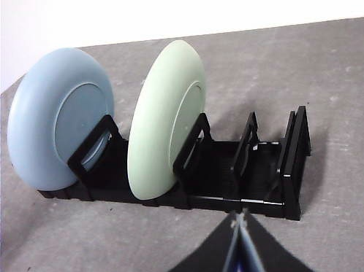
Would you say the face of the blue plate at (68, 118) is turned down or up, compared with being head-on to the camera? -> down
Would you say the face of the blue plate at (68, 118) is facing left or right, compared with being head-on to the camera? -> right
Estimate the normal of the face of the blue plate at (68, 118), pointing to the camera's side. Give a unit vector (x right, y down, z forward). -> [0.92, 0.25, -0.31]
